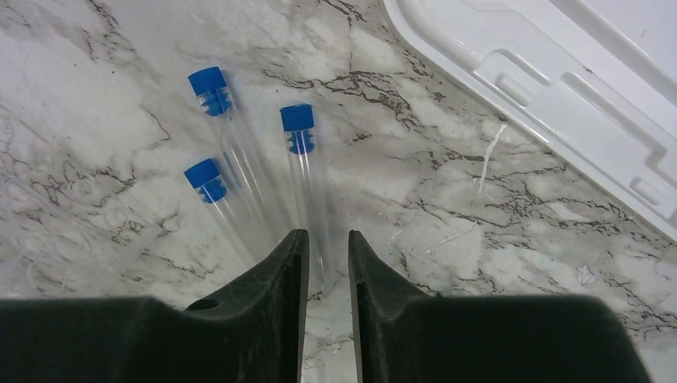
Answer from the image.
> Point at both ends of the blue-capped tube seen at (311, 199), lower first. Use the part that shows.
(328, 293) and (293, 105)
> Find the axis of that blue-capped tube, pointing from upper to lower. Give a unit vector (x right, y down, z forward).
(0.15, 0.94, 0.32)
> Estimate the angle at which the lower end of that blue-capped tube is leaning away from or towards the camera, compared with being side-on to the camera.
21° away
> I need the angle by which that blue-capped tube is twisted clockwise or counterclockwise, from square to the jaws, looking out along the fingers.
9° counterclockwise
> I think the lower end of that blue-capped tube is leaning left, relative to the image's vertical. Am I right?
no
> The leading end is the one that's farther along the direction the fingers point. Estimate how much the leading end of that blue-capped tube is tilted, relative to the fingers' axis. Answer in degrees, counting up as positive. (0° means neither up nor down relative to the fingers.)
59
